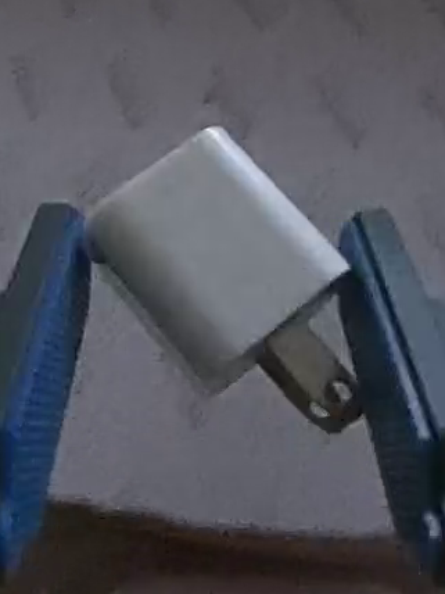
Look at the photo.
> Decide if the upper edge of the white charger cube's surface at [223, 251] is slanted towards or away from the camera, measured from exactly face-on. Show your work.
Normal (right, down, forward): (0.00, -0.27, -0.96)
Result: away
